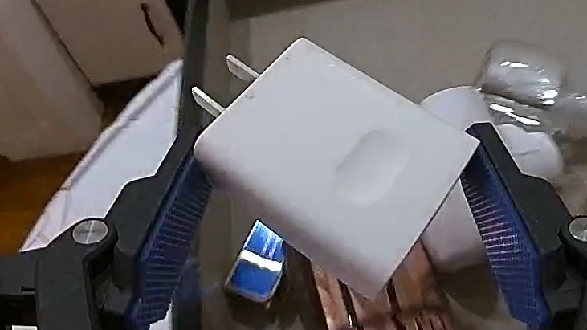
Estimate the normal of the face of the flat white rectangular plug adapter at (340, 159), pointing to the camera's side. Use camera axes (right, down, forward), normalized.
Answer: x=-0.09, y=-0.37, z=-0.92
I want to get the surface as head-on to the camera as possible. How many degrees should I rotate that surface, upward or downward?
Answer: turn it 22 deg down
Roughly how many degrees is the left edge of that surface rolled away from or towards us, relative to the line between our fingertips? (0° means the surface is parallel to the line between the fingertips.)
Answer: 2 deg away
